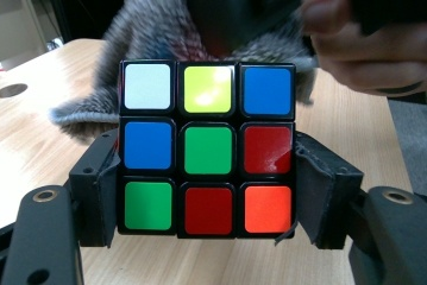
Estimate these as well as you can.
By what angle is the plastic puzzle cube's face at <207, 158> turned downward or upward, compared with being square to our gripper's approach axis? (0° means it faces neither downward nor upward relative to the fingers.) 17 deg upward
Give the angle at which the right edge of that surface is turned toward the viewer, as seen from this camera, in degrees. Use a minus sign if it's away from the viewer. -6
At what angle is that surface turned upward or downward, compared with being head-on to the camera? 5 deg downward
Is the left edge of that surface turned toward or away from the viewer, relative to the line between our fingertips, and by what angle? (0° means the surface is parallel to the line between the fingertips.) 1 deg away from the viewer
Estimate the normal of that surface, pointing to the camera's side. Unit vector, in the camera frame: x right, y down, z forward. x=0.13, y=0.02, z=-0.99
